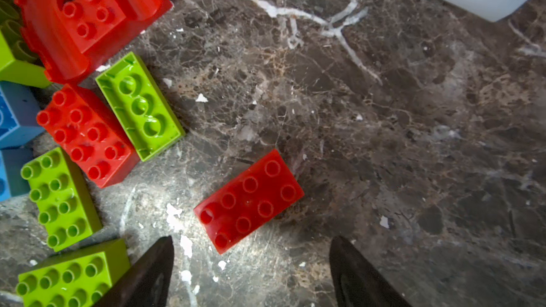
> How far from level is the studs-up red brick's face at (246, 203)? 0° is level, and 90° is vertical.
1 degree
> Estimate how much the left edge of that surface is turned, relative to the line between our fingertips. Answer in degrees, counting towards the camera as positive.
-4
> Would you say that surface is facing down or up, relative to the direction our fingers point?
up
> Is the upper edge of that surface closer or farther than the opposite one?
closer
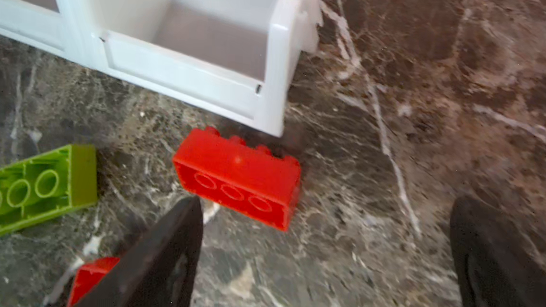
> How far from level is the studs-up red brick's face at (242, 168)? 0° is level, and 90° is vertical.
27 degrees
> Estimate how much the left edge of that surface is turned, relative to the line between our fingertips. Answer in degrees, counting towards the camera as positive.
3
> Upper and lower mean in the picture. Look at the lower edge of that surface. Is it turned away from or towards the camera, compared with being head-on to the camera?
towards
